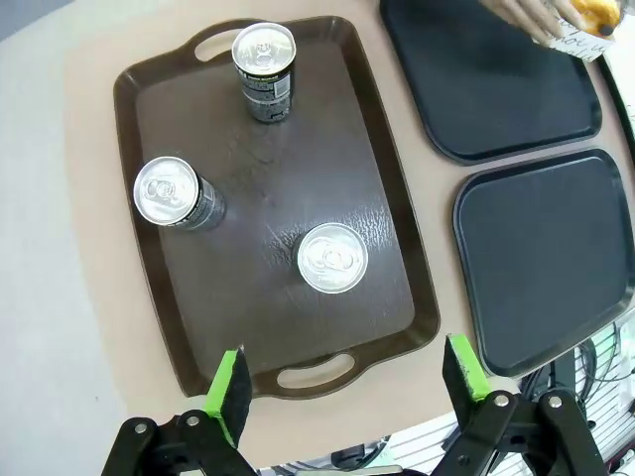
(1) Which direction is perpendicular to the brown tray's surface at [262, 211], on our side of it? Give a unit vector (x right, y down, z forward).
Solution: x=0.10, y=-0.01, z=-1.00
